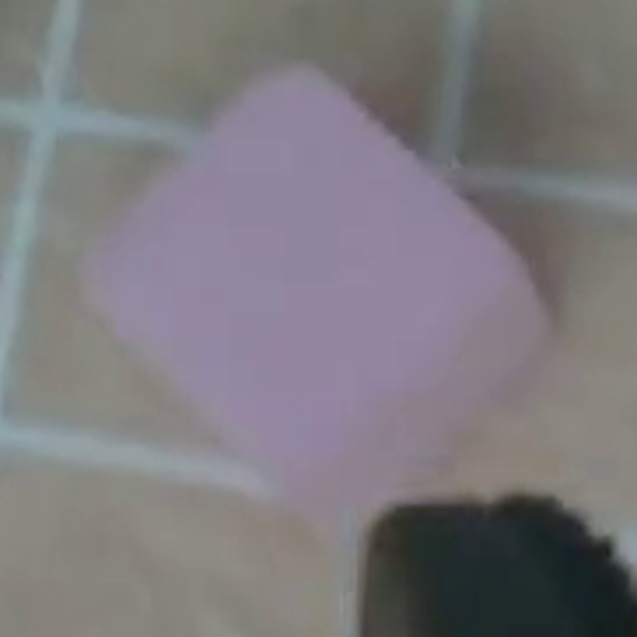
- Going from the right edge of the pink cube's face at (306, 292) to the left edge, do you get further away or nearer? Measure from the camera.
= Further away
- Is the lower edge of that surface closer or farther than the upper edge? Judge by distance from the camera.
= Closer
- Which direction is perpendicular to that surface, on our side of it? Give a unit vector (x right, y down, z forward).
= x=-0.15, y=-0.27, z=-0.95
